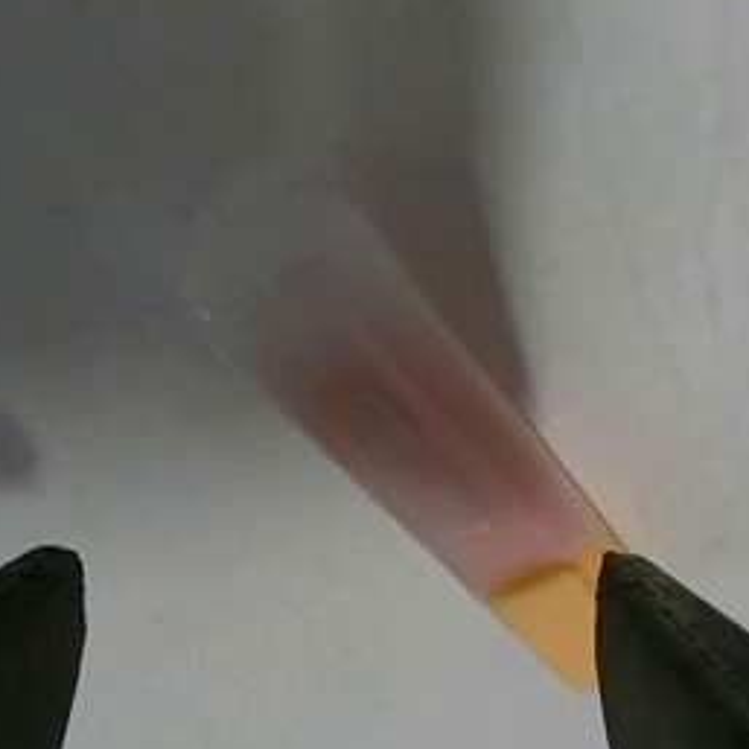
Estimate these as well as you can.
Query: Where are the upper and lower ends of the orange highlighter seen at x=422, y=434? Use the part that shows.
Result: x=218, y=218 and x=628, y=652
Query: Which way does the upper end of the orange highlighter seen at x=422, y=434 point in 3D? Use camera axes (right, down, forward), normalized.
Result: x=-0.54, y=-0.58, z=-0.61
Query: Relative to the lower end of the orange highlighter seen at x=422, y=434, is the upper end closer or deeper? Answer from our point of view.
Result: Closer.
